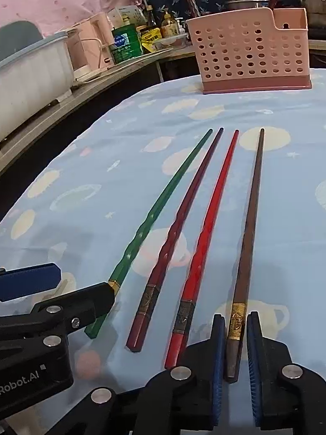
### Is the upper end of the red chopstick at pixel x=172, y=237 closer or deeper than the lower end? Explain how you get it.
Ends: upper x=222, y=128; lower x=131, y=351
Axis, lower to upper (right, down, forward): [0.34, -0.71, 0.62]
Result: Deeper

